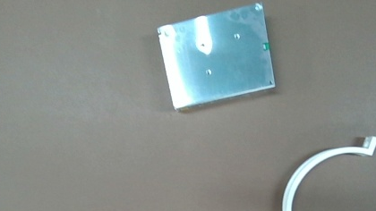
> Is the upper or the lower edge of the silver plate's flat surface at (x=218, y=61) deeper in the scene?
the upper edge
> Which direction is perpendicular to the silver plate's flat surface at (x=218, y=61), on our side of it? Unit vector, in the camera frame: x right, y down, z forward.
[-0.05, -0.08, -1.00]
